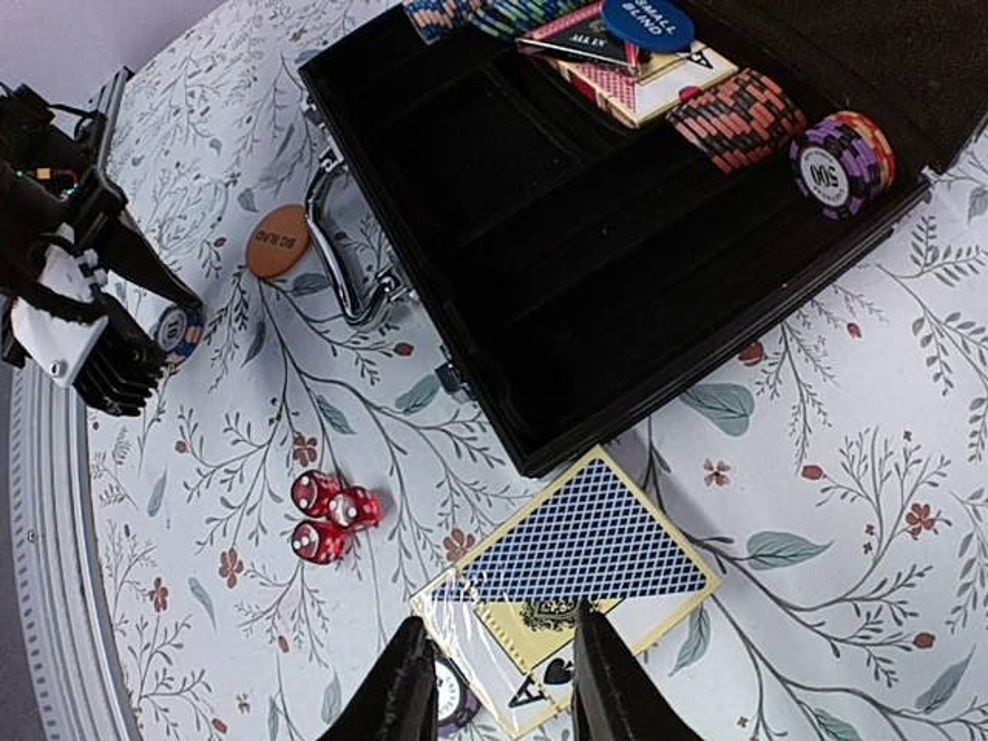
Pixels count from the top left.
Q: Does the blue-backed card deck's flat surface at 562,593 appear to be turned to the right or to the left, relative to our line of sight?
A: Left
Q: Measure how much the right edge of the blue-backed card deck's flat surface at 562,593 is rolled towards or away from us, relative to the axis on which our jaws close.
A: Towards by 15 deg
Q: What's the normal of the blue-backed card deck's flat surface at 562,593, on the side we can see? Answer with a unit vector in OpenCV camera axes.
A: x=-0.28, y=-0.31, z=-0.91
